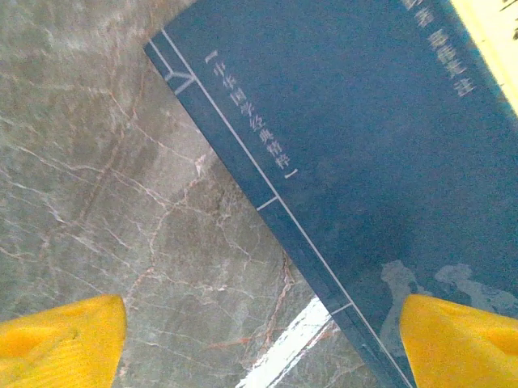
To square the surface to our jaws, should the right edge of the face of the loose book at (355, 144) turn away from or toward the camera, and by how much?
turn it away from the camera by 4 degrees

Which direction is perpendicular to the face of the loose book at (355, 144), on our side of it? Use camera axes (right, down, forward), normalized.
(-0.09, 0.22, -0.97)

